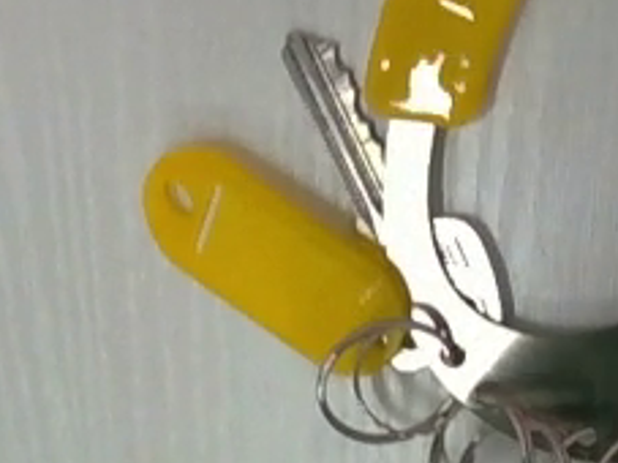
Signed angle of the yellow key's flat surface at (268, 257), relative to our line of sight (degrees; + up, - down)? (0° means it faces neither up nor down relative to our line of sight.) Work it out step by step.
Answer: Normal (right, down, forward): (-0.43, 0.19, -0.88)
Result: -14
